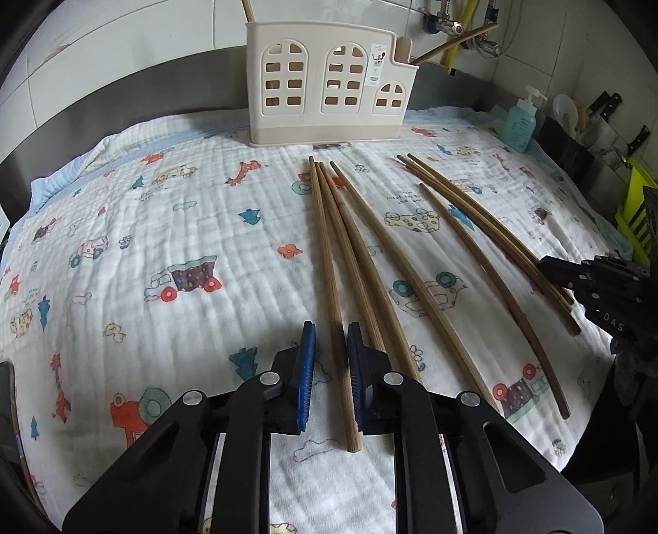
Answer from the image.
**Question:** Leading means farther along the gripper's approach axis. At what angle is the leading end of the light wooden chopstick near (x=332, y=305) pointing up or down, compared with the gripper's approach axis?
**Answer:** up by 39 deg

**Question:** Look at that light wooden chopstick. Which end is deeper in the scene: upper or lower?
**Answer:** upper

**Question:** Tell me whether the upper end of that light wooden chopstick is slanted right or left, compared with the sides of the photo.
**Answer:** left

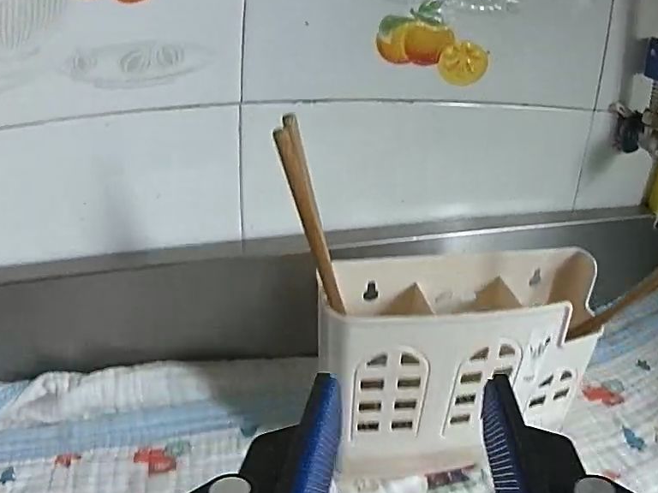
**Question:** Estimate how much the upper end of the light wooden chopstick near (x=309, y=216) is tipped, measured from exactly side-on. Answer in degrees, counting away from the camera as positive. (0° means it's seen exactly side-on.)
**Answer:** -28

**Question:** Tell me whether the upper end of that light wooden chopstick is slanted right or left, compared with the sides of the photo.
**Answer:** left

